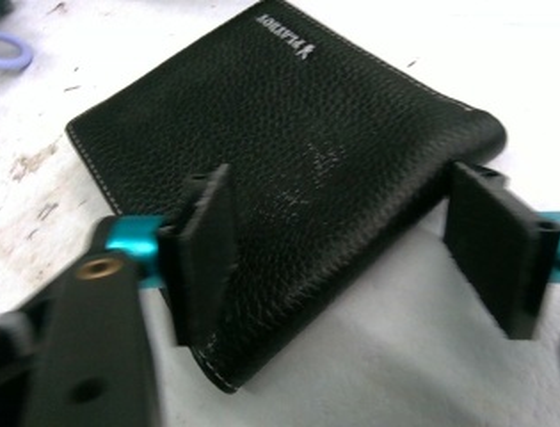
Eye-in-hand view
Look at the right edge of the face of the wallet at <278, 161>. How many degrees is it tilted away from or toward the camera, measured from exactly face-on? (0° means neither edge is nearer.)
21° toward the camera

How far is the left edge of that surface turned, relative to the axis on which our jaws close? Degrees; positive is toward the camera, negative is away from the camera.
-14

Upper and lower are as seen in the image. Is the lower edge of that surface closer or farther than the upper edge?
closer

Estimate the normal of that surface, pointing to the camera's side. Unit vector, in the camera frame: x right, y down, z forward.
(-0.30, -0.46, -0.84)

